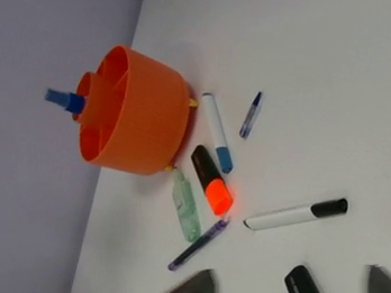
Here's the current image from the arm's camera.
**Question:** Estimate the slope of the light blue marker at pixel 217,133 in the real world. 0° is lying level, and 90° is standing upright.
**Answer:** 0 degrees.

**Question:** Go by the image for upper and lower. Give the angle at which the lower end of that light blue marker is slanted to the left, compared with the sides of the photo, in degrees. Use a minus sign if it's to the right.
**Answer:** -15

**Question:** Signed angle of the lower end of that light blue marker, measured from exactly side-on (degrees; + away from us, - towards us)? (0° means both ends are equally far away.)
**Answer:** -45

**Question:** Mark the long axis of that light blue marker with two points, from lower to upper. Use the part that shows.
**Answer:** 228,173 and 206,92

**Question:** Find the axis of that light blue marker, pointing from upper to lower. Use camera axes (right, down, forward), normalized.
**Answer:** [0.15, 0.71, -0.69]

